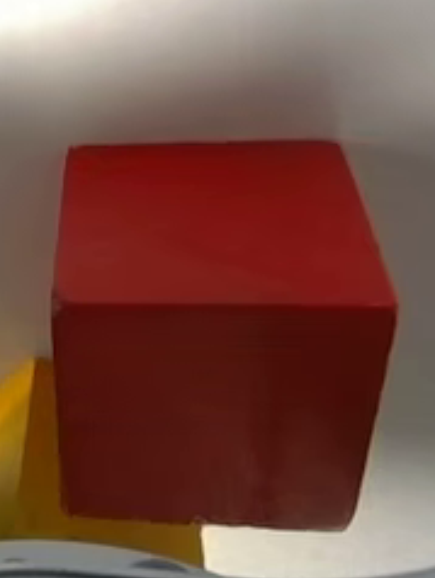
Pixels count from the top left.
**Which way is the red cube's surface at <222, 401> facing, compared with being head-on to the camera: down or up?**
down

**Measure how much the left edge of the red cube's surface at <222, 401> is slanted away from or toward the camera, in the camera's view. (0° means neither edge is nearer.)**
toward by 5 degrees

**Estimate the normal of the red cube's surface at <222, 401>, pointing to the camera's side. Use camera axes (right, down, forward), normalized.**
[0.07, 0.52, -0.85]

